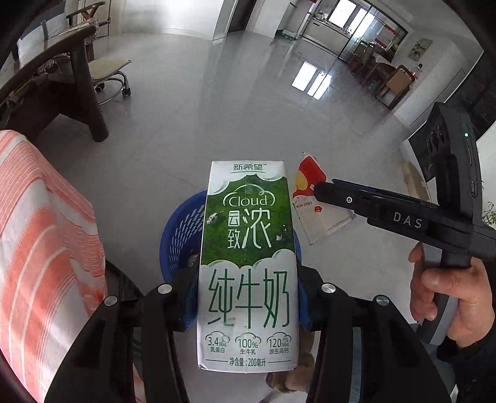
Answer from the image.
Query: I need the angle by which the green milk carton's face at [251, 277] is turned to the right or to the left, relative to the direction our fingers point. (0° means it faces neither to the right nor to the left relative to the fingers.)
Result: to the left by 5°
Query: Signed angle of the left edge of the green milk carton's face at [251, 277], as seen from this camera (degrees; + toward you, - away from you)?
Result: -2
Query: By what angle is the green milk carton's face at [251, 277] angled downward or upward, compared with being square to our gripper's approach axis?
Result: upward by 42°
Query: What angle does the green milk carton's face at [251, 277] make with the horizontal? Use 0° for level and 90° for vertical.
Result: 20°
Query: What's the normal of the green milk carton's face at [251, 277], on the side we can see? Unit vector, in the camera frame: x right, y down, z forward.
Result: x=-0.05, y=-0.48, z=-0.88
